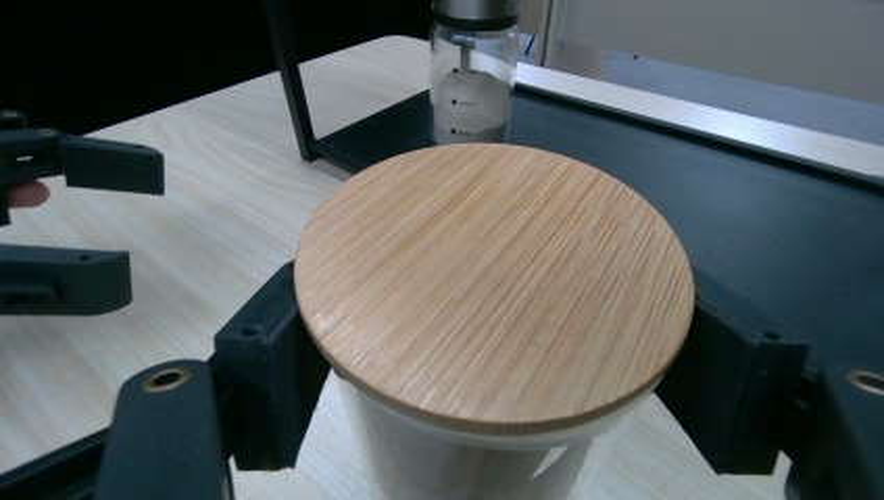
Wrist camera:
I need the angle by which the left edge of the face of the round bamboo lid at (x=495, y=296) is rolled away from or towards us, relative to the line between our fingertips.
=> towards by 1 deg
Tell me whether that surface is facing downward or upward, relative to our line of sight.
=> up
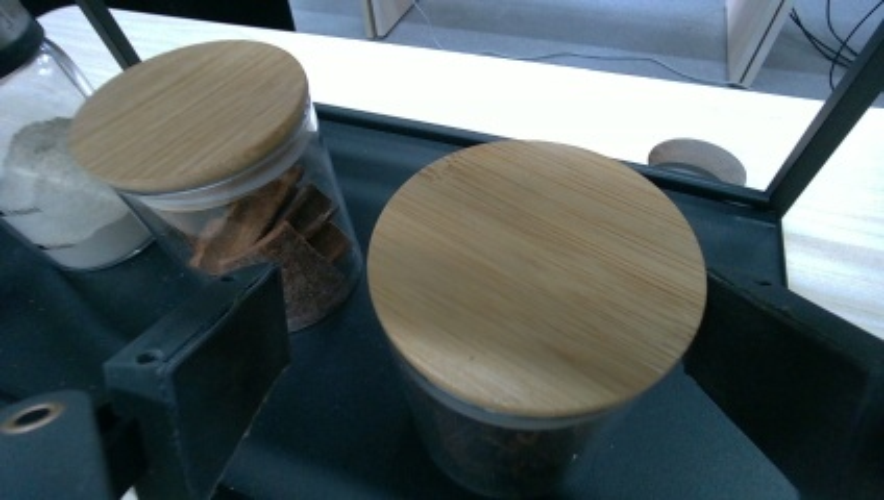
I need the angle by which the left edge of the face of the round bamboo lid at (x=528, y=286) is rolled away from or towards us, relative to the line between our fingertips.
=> away by 4 deg
